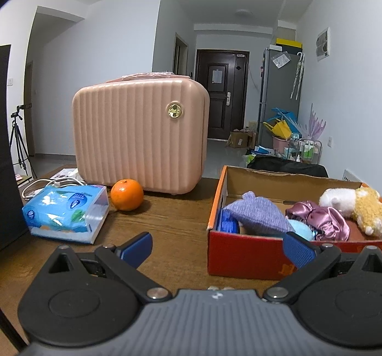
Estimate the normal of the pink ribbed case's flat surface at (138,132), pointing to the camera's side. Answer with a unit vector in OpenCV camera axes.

[-0.19, 0.36, -0.91]

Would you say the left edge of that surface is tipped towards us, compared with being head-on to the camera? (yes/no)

No.

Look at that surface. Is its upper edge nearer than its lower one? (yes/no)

Yes.

